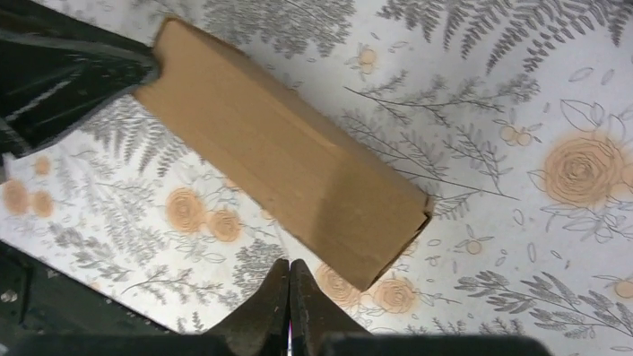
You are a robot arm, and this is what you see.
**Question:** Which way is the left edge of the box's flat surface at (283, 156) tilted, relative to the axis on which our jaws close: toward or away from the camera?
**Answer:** away

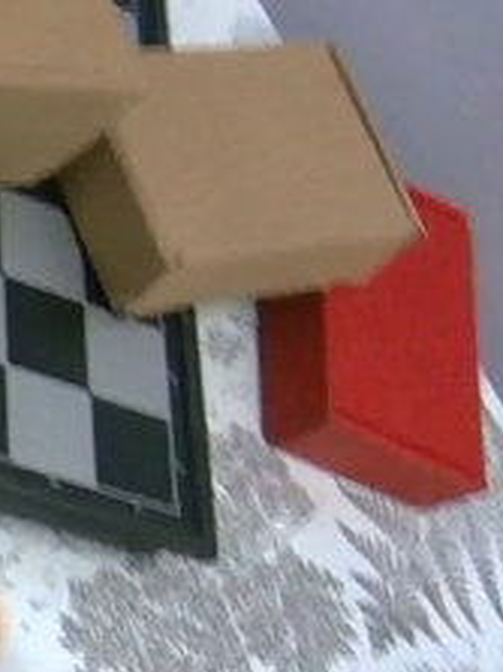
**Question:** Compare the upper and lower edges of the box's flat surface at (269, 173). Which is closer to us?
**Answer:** lower

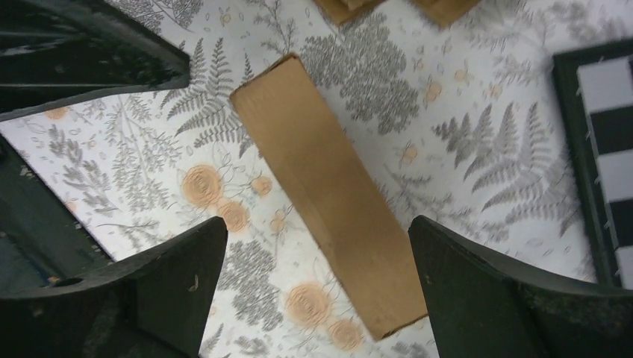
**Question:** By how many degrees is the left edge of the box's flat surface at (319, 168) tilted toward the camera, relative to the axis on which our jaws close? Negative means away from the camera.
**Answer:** -5

